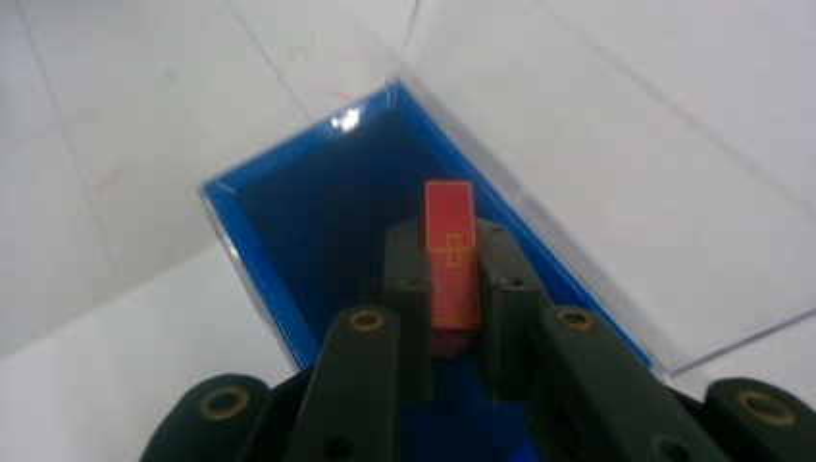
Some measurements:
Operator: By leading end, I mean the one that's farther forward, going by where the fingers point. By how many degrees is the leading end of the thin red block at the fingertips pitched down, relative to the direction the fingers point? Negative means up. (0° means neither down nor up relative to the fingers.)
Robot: -48
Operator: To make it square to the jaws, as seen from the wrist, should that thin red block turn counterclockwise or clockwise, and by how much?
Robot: turn it clockwise by 2°
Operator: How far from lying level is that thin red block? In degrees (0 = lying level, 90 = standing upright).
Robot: 1°
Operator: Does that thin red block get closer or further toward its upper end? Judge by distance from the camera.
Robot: further
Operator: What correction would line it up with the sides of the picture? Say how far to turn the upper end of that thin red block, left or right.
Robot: turn it right by 4°
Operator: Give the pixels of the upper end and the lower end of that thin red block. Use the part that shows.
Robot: (446, 180) and (459, 355)
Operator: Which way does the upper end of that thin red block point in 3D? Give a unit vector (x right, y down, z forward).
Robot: (-0.02, -0.91, 0.41)
